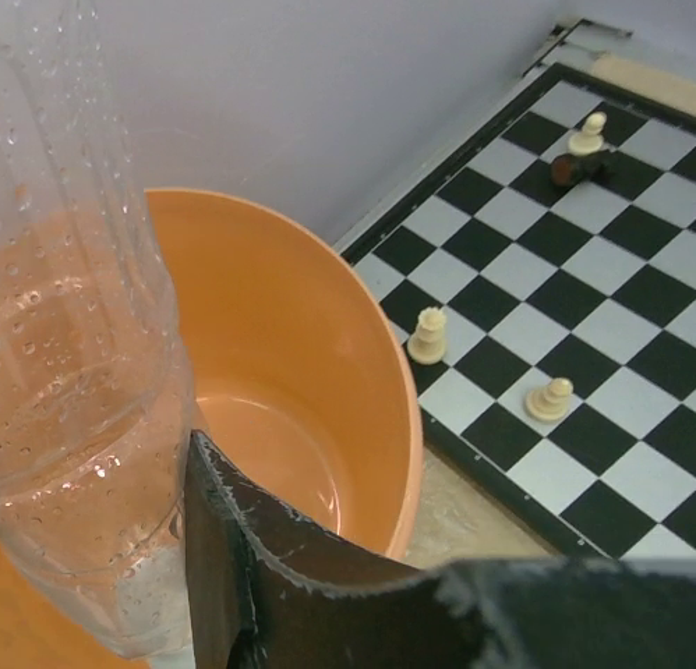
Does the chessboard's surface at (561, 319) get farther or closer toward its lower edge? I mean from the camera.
Closer
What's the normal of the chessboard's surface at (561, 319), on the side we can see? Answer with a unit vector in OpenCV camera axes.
x=0.00, y=-0.41, z=-0.91
